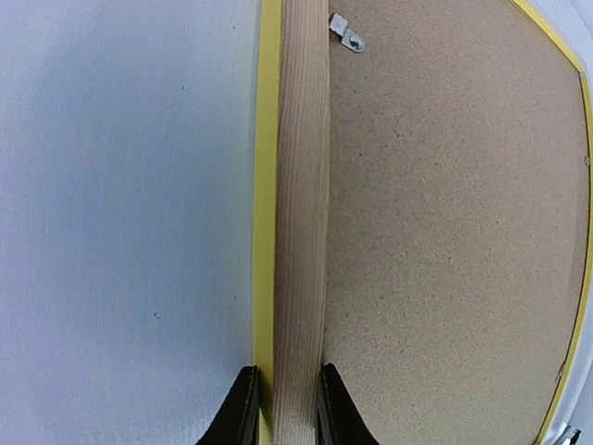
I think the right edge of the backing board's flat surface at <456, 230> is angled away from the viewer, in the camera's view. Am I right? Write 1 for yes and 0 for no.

1

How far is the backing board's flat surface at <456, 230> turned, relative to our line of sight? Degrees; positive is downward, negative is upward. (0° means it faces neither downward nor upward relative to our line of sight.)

6

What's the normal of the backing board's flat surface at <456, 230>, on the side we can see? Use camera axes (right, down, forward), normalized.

[0.32, 0.05, -0.94]

